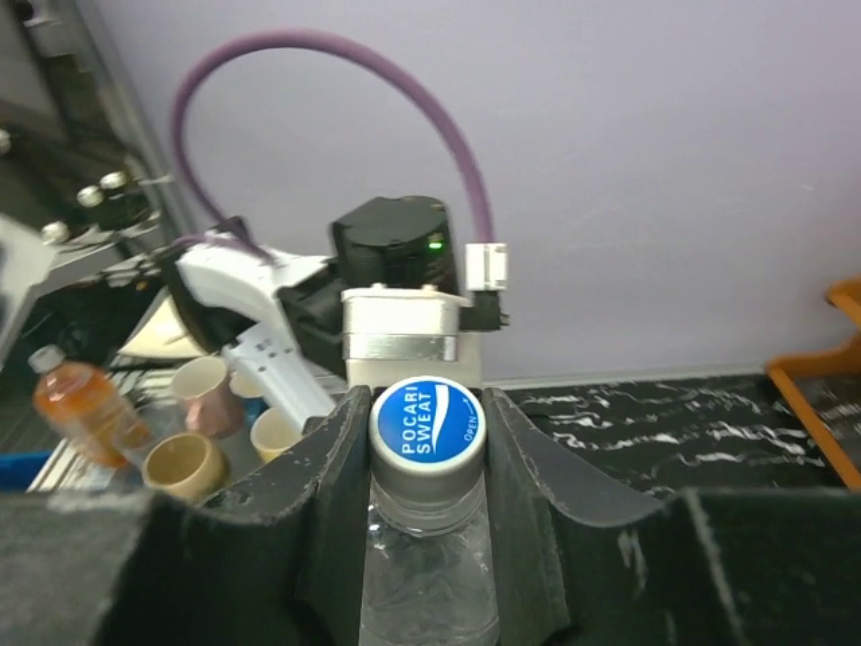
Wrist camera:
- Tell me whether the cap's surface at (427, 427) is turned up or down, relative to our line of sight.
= up
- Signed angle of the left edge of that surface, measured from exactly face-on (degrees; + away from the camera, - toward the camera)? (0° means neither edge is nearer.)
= 3
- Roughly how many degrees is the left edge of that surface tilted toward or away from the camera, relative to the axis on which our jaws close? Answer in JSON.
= {"direction": "away", "degrees": 1}
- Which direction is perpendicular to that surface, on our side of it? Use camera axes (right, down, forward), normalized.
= x=-0.04, y=-0.70, z=-0.71
